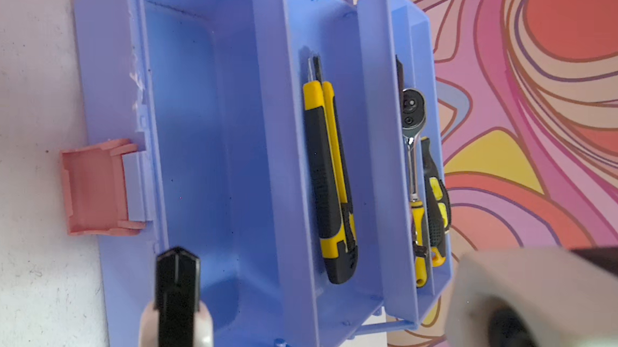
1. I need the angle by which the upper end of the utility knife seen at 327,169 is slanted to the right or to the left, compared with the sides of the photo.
8 degrees to the left
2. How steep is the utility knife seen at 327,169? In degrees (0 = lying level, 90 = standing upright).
2 degrees
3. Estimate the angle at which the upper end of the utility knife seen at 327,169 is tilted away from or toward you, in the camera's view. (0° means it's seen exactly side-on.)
3 degrees toward me
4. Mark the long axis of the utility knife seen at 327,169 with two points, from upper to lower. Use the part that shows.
312,56 and 343,284
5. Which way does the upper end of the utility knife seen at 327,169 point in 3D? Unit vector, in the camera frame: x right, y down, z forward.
[-0.14, -0.99, -0.05]
